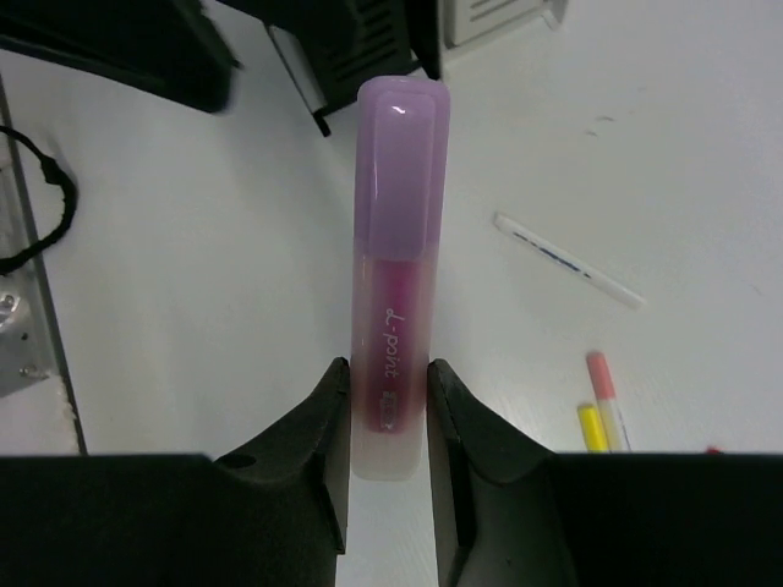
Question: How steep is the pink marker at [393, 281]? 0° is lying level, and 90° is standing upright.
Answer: 30°.

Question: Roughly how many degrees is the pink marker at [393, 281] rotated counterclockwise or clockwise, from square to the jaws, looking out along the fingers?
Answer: 4° clockwise.

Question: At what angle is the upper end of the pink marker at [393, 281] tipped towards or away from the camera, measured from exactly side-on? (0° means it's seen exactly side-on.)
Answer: 22° towards.

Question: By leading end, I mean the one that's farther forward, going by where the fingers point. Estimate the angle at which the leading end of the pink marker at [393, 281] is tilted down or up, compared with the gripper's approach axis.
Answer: 61° up.

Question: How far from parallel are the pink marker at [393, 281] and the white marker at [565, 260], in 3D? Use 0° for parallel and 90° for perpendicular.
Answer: 67°.

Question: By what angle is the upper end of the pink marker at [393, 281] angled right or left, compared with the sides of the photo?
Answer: 3° right.

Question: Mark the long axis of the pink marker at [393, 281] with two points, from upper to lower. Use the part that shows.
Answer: [404, 77] and [383, 479]

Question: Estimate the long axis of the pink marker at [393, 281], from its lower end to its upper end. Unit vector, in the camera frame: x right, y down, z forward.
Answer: [0.05, -0.94, -0.34]

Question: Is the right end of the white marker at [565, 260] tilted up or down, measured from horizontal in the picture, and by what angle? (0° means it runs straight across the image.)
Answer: 31° down.

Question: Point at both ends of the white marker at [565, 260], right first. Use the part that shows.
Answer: [642, 306] and [493, 217]

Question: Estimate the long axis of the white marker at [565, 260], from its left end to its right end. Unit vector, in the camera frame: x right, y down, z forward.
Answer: [0.82, 0.53, -0.21]

